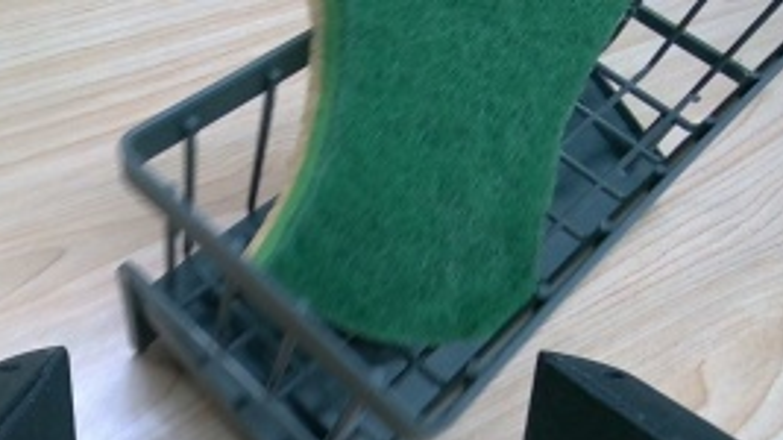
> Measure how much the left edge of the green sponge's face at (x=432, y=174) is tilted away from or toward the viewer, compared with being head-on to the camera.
Toward by 25°
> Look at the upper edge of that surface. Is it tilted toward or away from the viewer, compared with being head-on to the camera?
Toward
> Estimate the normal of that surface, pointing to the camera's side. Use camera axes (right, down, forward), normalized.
x=0.37, y=0.19, z=-0.91
